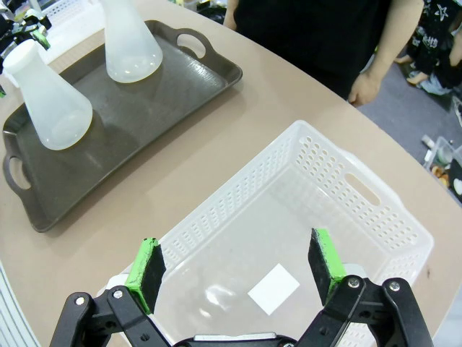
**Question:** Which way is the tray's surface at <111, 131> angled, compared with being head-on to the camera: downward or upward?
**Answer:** upward

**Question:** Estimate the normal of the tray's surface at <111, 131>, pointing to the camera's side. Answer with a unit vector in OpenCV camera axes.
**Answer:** [0.00, -0.44, -0.90]

